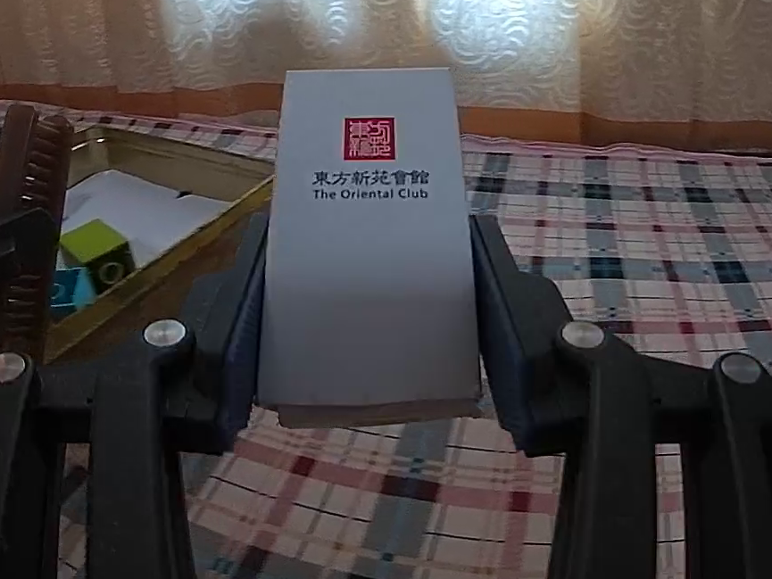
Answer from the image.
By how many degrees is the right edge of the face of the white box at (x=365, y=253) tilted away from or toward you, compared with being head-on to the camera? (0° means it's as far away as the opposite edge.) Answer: Toward by 2 degrees
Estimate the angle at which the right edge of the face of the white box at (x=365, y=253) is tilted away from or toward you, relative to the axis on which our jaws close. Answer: Toward by 2 degrees
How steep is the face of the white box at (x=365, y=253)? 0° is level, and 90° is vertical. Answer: 37 degrees
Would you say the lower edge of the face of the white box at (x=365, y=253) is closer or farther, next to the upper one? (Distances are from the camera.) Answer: Closer
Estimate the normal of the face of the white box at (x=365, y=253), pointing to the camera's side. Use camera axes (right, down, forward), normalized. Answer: [0.00, -0.27, -0.96]
